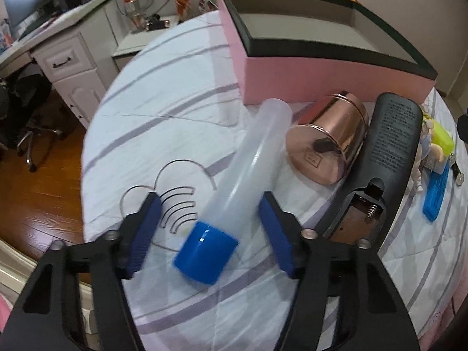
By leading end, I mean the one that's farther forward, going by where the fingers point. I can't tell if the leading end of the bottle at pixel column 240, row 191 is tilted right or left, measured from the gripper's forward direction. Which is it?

Right.

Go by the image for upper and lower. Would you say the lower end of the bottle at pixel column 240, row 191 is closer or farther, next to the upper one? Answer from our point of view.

Closer.

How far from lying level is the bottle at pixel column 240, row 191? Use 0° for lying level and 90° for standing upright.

2 deg.

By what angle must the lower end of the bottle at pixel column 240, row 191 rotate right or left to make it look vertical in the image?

Turn it 27 deg right.

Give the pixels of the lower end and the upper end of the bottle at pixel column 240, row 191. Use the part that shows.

column 191, row 278 and column 282, row 100

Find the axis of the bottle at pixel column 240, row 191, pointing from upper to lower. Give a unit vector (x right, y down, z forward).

[-0.43, 0.81, -0.40]

